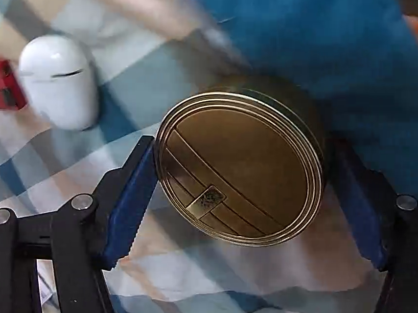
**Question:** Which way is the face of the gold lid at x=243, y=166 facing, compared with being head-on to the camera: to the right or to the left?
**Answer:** left

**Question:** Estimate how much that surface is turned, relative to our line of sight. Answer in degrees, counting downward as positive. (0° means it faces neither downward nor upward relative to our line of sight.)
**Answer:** 32

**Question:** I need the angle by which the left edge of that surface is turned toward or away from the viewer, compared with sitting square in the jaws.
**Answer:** 13 degrees away

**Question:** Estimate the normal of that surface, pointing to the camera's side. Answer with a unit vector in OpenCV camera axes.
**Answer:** x=-0.32, y=0.49, z=-0.81

